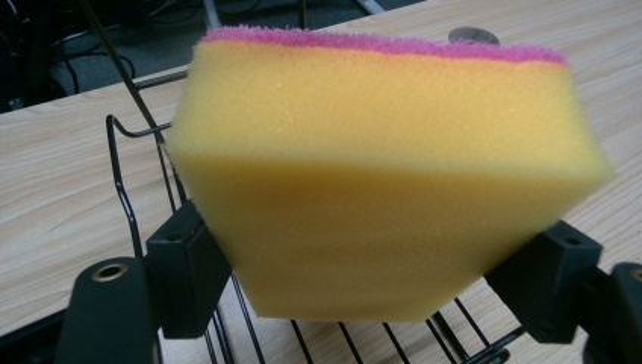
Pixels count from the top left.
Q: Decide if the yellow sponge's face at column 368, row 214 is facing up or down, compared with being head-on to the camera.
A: Down.
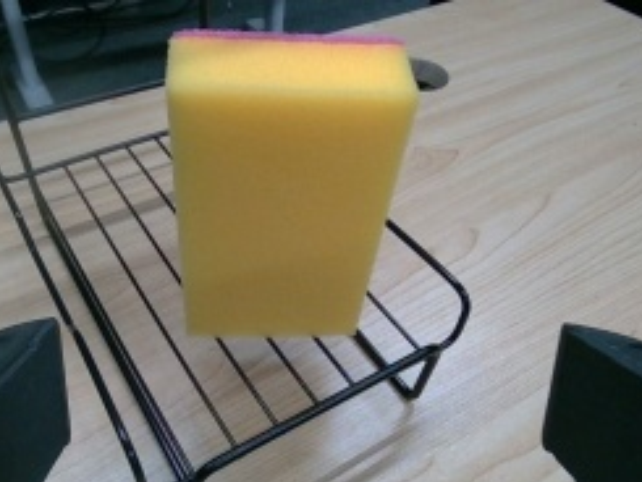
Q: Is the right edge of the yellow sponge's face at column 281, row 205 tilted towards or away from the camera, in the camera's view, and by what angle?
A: 6° away from the camera.
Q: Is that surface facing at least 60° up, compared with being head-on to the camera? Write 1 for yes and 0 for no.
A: 0
